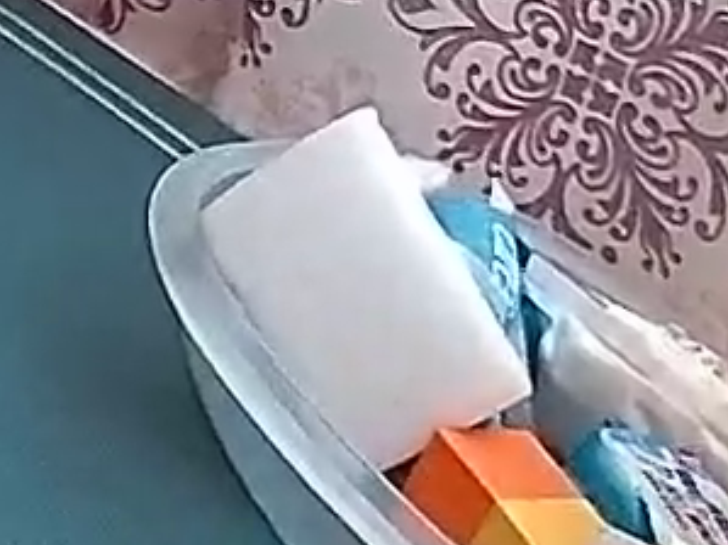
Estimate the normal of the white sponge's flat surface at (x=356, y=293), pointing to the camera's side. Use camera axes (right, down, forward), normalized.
(0.01, -0.12, -0.99)
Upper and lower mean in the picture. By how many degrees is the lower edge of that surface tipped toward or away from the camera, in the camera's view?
Toward by 6 degrees.
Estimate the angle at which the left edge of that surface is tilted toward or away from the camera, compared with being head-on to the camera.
0 degrees.
